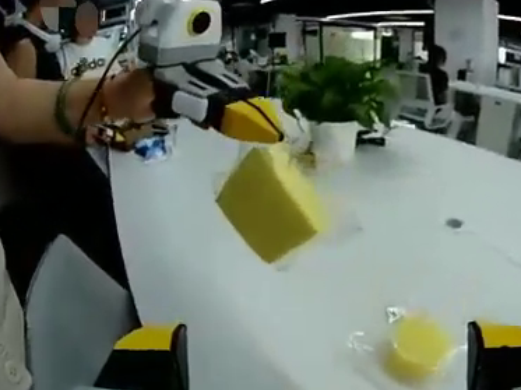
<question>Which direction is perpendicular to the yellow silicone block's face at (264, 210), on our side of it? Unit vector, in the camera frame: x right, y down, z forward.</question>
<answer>(-0.59, 0.26, -0.76)</answer>
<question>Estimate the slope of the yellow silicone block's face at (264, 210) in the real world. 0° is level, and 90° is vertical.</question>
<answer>79 degrees</answer>
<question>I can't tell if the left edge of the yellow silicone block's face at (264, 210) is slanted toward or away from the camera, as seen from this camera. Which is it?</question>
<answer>Away from the camera</answer>
